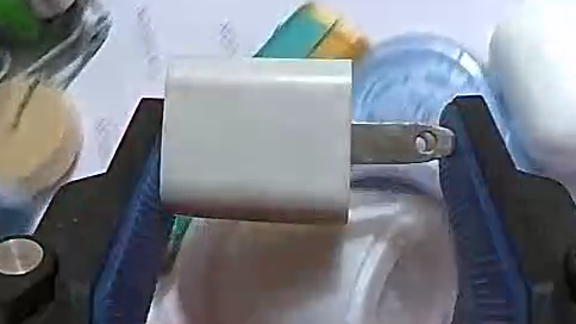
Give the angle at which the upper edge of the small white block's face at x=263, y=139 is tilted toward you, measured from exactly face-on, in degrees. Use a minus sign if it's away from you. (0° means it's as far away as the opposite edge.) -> -4
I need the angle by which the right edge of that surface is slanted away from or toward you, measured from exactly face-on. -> Toward by 5°
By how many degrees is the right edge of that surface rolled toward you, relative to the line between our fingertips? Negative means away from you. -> 1
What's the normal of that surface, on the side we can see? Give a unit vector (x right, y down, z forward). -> [-0.06, -0.03, -1.00]
